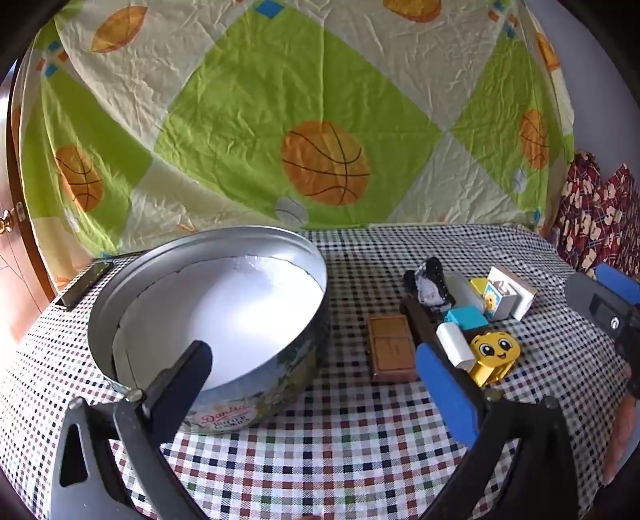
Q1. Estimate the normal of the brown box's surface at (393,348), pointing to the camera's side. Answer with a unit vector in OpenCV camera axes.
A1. [-0.06, -0.88, -0.48]

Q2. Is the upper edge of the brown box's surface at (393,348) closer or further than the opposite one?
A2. Further.

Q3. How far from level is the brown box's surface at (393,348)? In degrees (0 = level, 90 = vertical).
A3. 3°.

